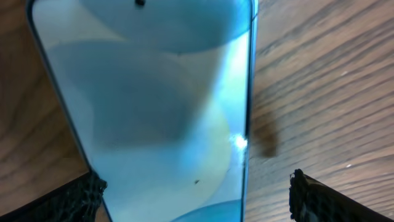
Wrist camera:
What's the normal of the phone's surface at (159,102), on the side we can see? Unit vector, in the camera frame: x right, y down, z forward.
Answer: (0.04, 0.44, -0.90)
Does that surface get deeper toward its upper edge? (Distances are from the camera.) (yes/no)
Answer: No.
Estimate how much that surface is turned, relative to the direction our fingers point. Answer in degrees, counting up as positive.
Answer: 0
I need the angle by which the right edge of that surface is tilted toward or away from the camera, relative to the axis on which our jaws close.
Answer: 2° away.
